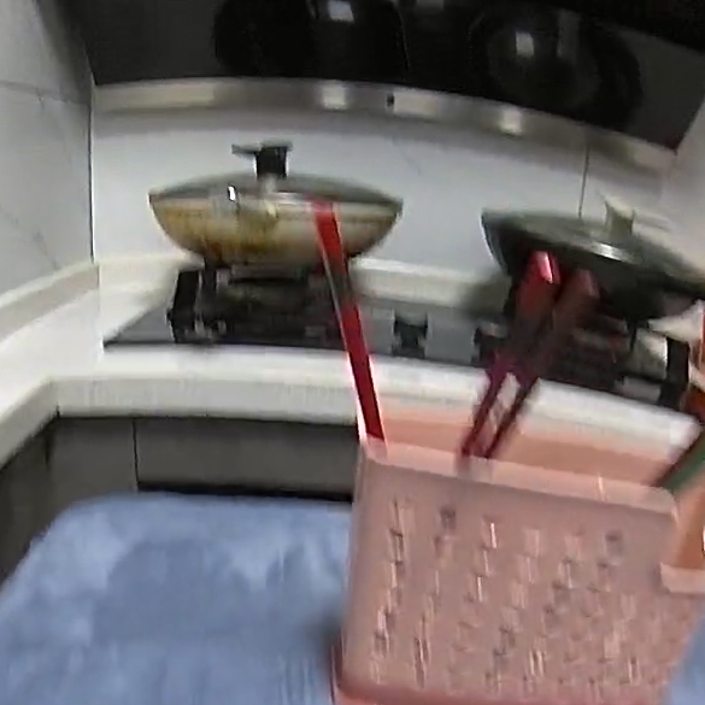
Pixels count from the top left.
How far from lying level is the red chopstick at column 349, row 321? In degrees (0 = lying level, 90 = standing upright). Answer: 73°
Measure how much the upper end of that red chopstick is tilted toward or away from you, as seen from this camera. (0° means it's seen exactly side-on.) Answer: toward by 16°
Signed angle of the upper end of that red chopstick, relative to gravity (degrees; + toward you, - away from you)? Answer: 5
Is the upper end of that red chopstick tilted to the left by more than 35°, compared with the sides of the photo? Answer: no
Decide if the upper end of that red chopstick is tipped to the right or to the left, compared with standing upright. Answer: left
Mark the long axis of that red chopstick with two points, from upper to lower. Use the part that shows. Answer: column 320, row 202 and column 376, row 442
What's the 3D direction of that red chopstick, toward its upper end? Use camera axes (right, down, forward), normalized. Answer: [-0.19, -0.93, -0.31]
